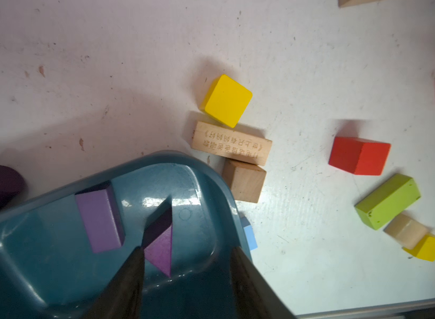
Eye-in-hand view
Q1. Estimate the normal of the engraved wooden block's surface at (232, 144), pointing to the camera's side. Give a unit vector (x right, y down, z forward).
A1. [0.25, 0.29, -0.92]

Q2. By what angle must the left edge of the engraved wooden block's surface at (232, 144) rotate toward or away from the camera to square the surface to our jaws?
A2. turn it 5 degrees away from the camera

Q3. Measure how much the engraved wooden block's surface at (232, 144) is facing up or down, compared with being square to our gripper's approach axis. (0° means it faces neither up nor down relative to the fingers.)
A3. 11 degrees up

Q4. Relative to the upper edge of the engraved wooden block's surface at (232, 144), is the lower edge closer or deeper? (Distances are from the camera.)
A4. deeper

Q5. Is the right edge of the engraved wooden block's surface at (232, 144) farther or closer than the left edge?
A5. farther

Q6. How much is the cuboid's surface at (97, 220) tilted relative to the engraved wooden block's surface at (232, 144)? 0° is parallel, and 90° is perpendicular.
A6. 2 degrees

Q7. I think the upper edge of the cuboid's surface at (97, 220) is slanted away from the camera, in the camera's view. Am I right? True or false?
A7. false

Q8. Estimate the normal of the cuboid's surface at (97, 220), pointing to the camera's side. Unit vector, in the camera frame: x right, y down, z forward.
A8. [0.28, 0.29, -0.92]

